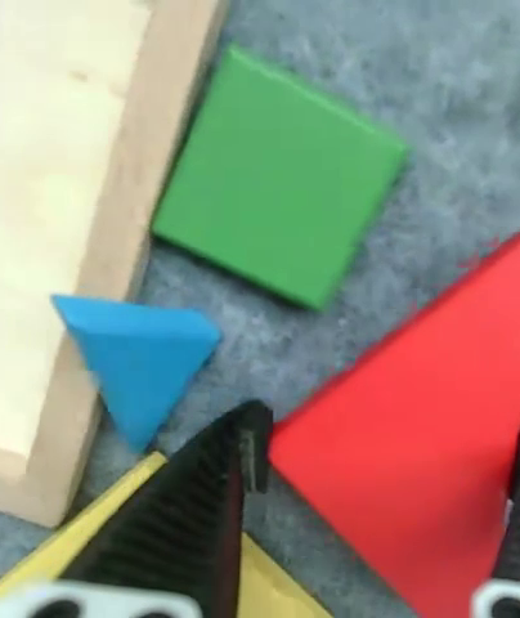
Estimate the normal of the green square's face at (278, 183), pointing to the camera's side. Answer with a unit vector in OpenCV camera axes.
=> [-0.15, 0.32, -0.94]
